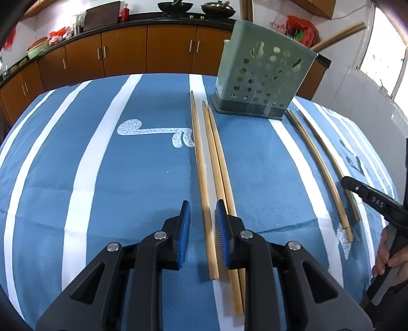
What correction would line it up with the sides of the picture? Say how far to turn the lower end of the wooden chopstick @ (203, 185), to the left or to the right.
Turn it 7 deg to the left
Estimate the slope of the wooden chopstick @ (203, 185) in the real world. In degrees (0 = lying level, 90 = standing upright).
0 deg
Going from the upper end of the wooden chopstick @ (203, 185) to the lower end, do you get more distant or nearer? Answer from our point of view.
Nearer
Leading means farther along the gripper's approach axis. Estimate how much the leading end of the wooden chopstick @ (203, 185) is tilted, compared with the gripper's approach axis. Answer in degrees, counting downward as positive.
-38
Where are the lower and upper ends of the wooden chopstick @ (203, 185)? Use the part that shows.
(215, 279) and (191, 90)
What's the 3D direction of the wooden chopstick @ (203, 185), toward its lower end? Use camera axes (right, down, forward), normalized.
(0.11, 0.80, -0.59)
